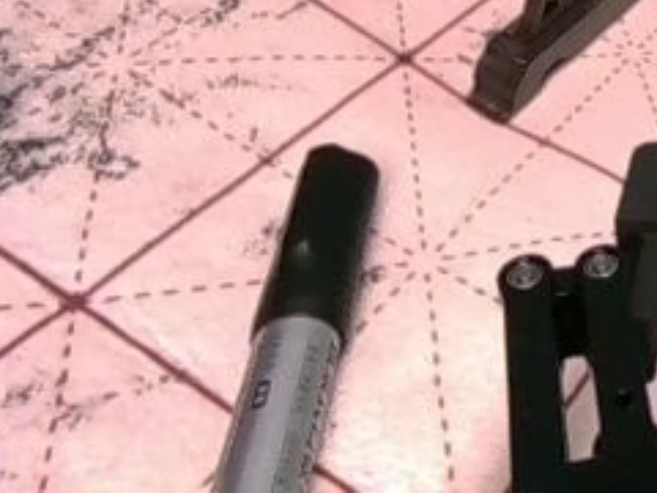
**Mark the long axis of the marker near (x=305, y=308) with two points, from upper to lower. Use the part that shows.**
(x=348, y=147) and (x=254, y=491)

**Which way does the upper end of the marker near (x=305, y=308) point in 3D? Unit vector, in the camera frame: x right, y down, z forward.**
(0.15, -0.83, 0.54)

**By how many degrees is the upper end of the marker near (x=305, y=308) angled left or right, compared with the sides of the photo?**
15 degrees right

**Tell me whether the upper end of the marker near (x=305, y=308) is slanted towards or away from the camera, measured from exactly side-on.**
away from the camera

